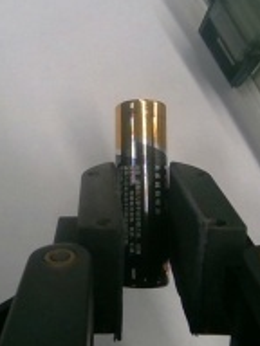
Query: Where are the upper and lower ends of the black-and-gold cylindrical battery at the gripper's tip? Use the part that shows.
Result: [136, 99] and [149, 287]
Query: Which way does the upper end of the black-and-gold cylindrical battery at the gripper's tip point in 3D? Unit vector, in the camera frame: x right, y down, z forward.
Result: [-0.07, -1.00, 0.04]
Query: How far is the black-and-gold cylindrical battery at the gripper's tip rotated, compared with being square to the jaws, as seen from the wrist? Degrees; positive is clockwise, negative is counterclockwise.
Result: -4
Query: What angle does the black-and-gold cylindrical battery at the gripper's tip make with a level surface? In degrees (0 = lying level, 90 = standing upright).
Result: 10°.
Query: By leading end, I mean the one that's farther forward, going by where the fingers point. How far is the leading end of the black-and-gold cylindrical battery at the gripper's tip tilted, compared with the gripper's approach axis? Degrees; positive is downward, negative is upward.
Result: -71
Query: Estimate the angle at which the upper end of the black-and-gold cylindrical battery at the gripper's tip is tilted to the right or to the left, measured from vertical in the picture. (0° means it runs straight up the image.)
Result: Left by 4°.
